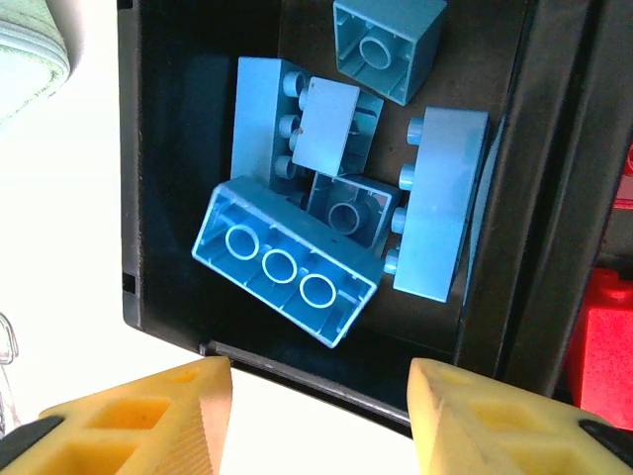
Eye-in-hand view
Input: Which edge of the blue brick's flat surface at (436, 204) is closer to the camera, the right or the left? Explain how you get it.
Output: Normal (right, down, forward): (-0.42, 0.19, -0.89)
Result: The right edge
